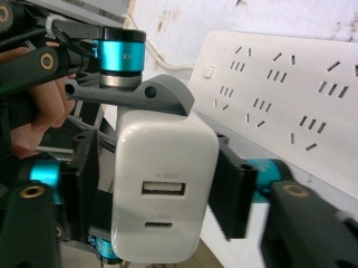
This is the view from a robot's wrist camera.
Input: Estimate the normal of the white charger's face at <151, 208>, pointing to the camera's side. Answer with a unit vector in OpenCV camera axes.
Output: [0.15, 0.38, -0.91]
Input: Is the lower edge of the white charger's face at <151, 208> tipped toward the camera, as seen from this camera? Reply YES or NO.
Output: NO
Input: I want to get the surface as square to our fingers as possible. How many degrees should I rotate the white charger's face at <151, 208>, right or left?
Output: turn it 4 deg right
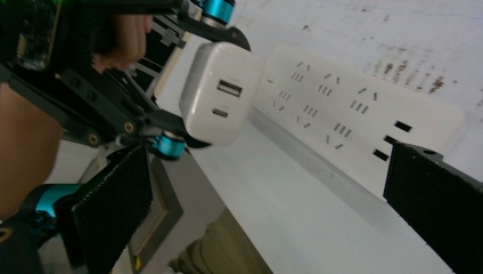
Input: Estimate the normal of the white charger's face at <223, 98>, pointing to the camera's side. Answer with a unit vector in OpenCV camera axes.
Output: [0.24, 0.35, -0.90]
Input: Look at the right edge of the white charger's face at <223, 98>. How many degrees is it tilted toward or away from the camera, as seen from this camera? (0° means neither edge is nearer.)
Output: 10 deg away from the camera
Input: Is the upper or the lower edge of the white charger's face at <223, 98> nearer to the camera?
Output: the upper edge
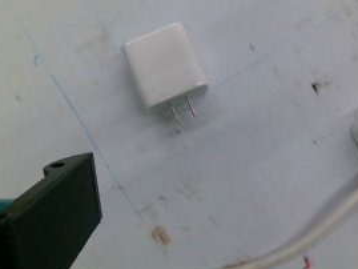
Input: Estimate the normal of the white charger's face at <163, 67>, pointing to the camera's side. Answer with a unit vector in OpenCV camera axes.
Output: [-0.09, -0.13, -0.99]
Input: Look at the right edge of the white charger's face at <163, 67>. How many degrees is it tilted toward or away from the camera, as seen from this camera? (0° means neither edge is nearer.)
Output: 9 deg toward the camera
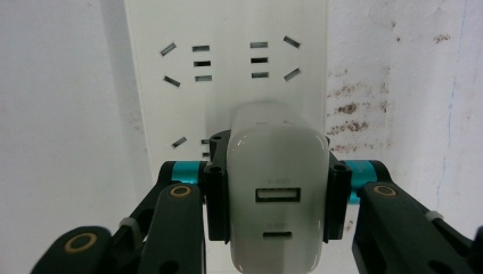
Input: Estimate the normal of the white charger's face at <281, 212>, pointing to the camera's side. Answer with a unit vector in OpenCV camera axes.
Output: [0.01, 0.29, -0.96]
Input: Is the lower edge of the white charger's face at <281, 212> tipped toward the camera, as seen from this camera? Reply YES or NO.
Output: NO
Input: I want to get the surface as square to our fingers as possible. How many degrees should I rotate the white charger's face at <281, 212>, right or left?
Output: 0 deg
